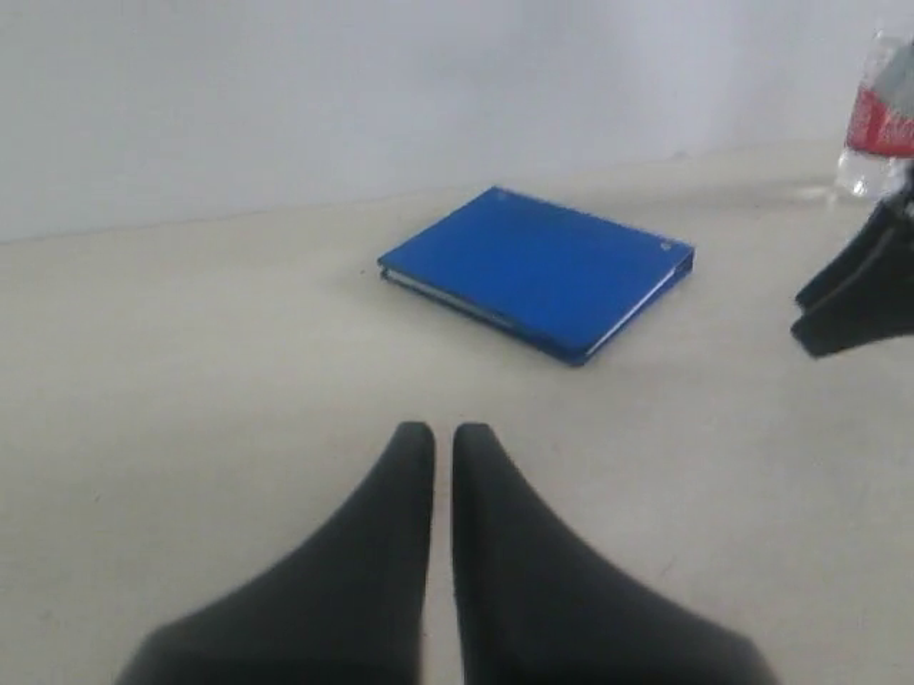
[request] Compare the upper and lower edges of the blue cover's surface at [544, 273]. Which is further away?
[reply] the upper edge
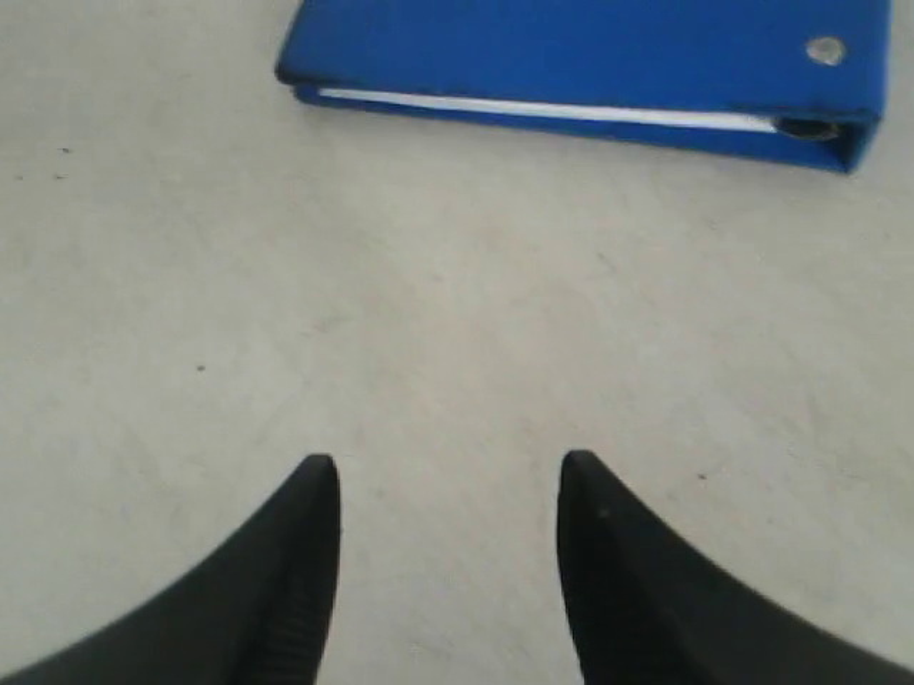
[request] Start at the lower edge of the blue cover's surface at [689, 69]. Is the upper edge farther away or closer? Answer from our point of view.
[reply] farther away
